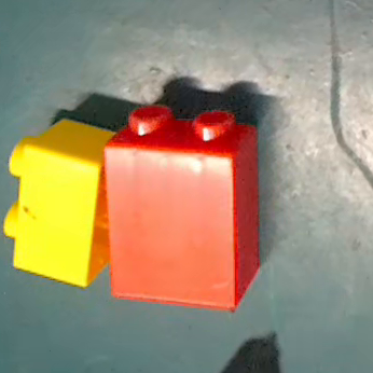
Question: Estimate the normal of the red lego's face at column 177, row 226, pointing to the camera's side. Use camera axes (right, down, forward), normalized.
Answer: [-0.38, 0.44, -0.81]

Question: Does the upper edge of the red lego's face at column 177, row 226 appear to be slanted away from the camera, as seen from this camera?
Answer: No

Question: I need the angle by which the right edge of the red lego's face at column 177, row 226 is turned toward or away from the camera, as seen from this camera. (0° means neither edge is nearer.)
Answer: 26° toward

